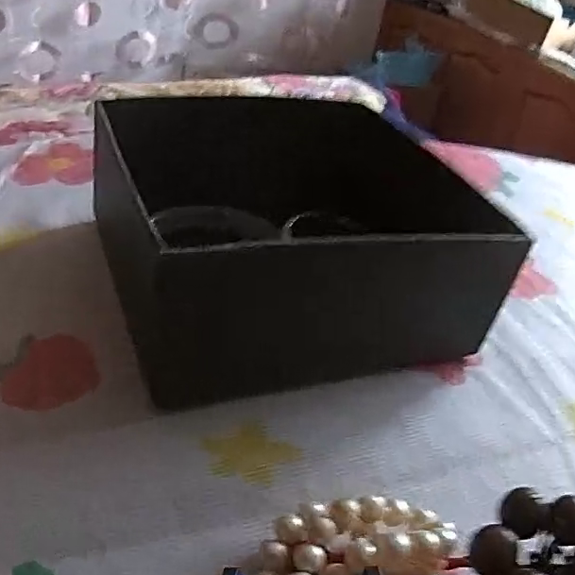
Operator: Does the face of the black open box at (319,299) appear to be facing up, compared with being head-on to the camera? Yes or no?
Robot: no
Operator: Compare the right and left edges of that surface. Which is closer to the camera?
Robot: the left edge
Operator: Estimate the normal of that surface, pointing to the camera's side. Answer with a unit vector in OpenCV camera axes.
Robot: x=0.38, y=0.58, z=-0.72
